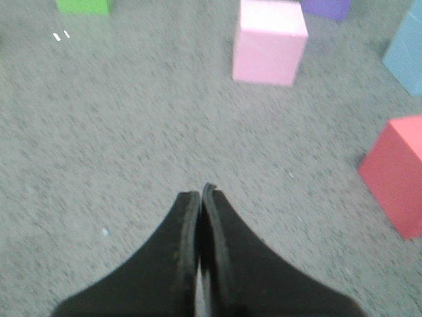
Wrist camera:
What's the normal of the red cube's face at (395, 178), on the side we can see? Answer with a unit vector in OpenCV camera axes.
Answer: (-0.96, 0.17, -0.22)
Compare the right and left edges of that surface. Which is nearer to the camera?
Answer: The right edge.
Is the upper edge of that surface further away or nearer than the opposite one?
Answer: Nearer.
